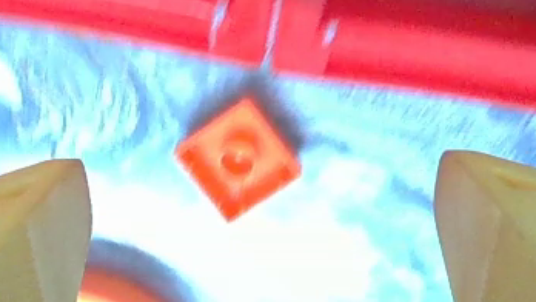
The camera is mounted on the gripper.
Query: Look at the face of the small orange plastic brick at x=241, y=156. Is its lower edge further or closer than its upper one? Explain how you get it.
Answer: Normal (right, down, forward): (-0.12, 0.32, -0.94)
Result: further
